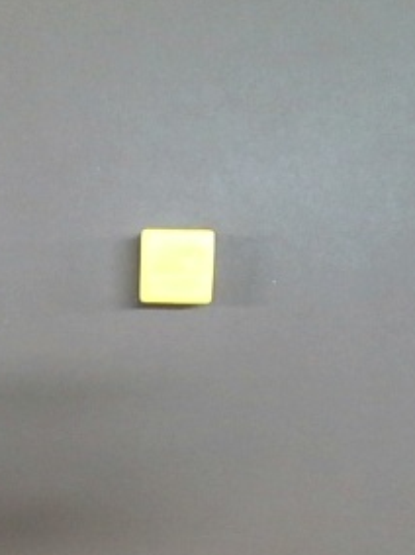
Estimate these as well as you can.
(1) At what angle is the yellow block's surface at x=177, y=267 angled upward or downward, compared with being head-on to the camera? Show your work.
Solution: Normal (right, down, forward): [0.08, 0.01, -1.00]
Result: 0°
